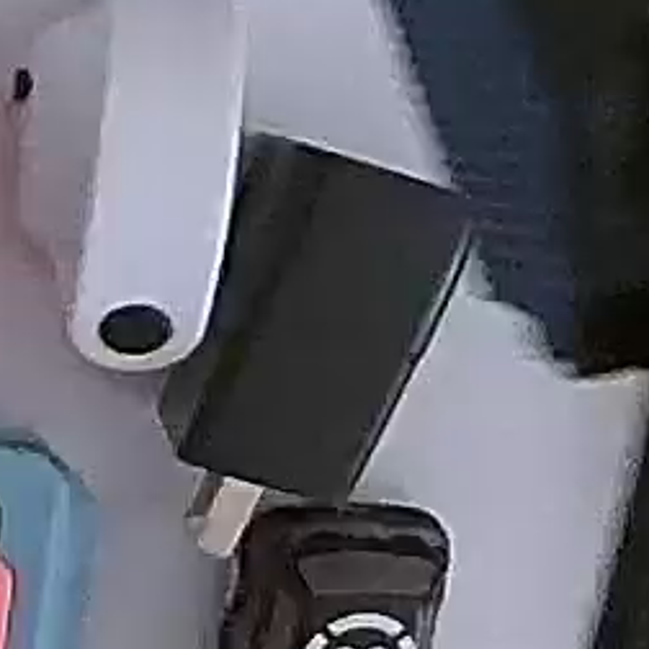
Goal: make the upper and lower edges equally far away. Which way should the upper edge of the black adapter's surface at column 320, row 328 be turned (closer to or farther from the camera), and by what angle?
turn it farther from the camera by 14 degrees
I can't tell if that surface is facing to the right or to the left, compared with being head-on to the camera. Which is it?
to the right
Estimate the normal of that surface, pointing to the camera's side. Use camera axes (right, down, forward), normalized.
(0.18, 0.23, -0.96)
